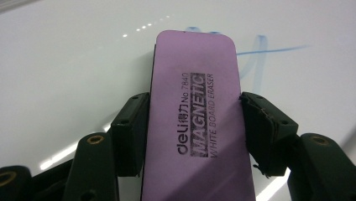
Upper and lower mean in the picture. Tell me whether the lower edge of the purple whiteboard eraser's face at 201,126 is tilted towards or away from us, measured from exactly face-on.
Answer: Towards
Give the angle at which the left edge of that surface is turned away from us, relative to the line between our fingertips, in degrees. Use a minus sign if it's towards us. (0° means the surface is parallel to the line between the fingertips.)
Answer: -5
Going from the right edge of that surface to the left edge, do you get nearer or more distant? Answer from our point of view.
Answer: Nearer
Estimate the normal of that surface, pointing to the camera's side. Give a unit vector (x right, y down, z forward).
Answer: x=0.09, y=-0.38, z=-0.92
